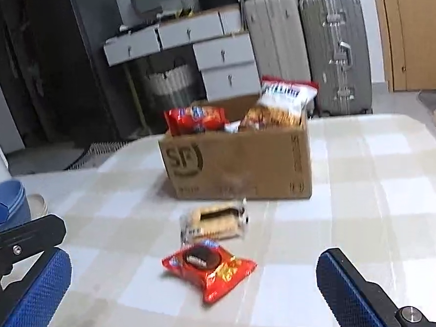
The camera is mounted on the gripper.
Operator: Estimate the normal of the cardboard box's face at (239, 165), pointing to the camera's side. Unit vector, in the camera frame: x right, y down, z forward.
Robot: x=-0.26, y=0.51, z=-0.82
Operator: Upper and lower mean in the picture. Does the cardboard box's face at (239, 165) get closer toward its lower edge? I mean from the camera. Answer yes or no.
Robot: no
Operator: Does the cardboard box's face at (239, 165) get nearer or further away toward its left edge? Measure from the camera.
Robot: further away
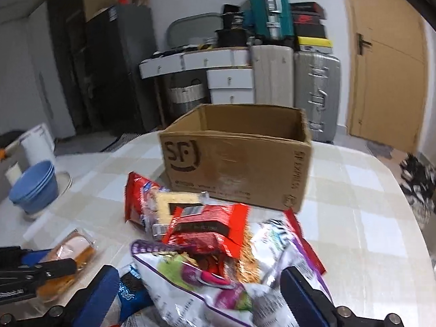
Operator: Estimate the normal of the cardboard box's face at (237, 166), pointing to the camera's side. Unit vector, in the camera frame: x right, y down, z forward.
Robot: x=-0.31, y=0.47, z=-0.83
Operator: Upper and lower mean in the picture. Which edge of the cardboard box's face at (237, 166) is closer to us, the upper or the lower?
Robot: the upper edge
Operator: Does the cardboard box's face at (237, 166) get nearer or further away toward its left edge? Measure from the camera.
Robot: further away
